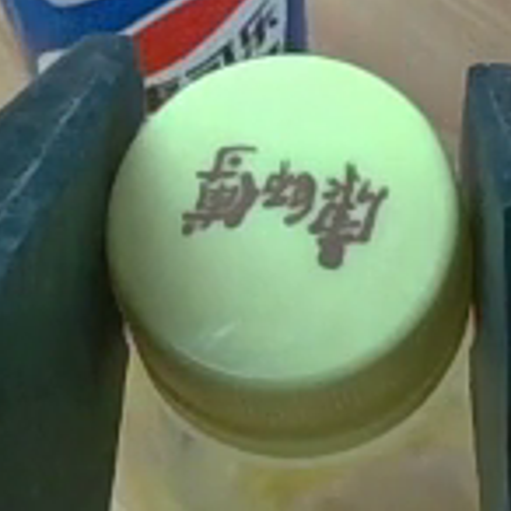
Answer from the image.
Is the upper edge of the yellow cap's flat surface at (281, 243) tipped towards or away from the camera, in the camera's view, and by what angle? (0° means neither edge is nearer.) 23 deg away from the camera.
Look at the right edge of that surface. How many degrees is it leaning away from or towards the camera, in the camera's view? 4 deg towards the camera.
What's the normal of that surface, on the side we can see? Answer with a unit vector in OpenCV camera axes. x=-0.08, y=-0.38, z=-0.92
